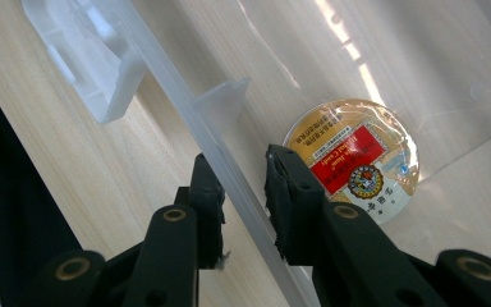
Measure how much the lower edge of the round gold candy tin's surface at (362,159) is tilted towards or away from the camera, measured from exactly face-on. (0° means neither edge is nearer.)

2 degrees away

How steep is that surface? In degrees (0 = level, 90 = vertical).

1 degree

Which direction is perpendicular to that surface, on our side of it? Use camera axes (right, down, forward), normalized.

[0.05, 0.02, -1.00]

